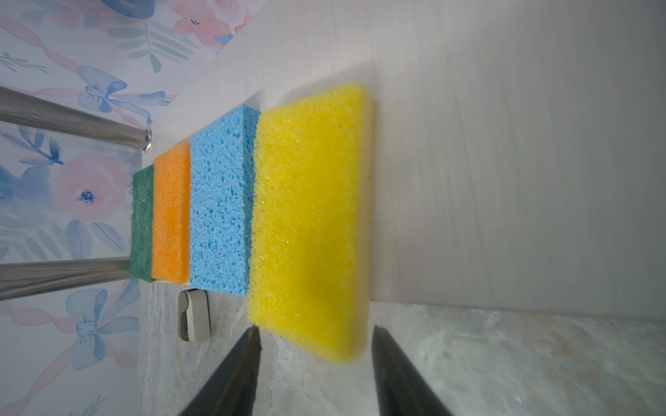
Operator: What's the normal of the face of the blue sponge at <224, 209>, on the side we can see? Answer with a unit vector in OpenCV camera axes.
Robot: [-0.56, -0.06, -0.83]
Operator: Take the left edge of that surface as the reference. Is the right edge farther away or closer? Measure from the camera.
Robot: closer
